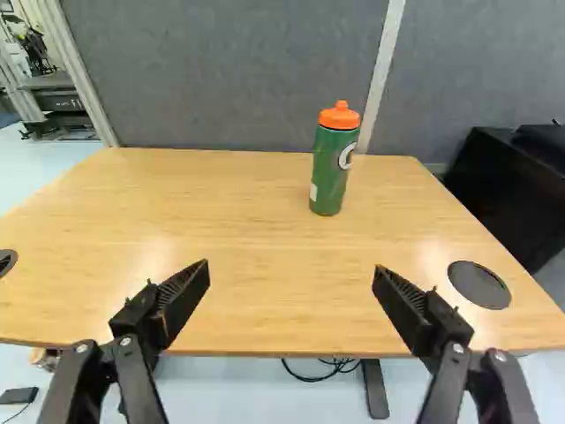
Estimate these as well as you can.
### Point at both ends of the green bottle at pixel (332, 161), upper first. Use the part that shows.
(344, 100) and (321, 215)

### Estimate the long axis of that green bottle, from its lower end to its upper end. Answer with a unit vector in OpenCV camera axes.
[0.04, -0.80, -0.59]

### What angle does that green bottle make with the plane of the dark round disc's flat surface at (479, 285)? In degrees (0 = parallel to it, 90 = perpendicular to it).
86°

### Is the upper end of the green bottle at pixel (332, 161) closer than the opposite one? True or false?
true

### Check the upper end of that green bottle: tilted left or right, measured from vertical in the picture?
right

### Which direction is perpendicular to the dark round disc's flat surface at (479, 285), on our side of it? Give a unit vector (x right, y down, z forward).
[-0.01, -0.78, -0.63]

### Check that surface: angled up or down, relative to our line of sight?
up

